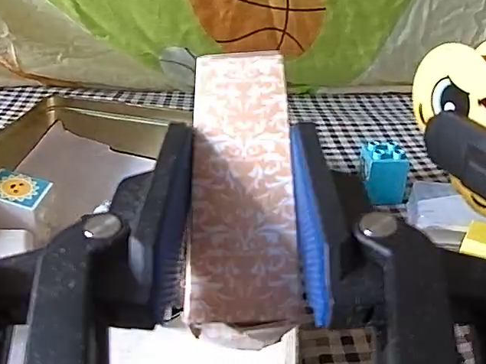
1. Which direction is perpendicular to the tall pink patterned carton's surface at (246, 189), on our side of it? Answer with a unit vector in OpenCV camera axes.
[-0.02, -0.43, -0.90]
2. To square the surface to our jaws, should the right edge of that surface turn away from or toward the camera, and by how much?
Turn it 2° away from the camera.
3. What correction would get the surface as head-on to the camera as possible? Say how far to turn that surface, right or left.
Turn it 1° right.
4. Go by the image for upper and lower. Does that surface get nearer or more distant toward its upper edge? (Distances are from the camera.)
More distant.
